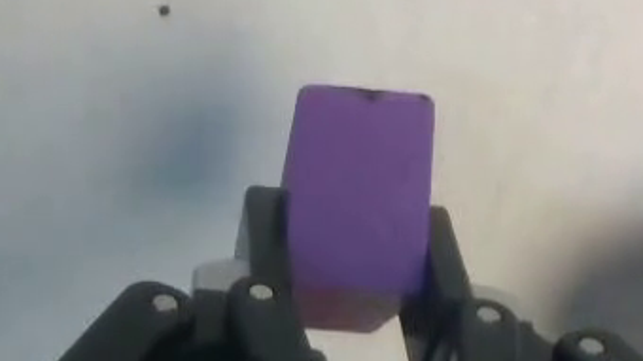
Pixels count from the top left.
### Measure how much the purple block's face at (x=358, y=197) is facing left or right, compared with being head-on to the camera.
10° right.

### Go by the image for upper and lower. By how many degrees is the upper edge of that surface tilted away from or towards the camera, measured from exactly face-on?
22° away from the camera.

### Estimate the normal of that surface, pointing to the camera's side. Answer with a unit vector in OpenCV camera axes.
x=0.13, y=-0.39, z=-0.91

